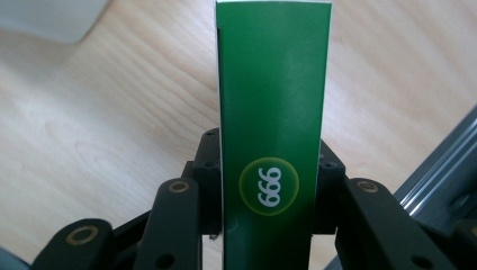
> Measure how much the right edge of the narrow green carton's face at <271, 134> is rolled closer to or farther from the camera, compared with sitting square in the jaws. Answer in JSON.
{"direction": "farther", "degrees": 1}
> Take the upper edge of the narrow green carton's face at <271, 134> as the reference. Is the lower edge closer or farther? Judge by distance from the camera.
farther
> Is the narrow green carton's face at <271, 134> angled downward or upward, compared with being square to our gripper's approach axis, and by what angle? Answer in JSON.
{"direction": "up", "degrees": 4}
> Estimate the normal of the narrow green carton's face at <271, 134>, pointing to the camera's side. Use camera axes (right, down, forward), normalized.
(0.02, 0.25, -0.97)
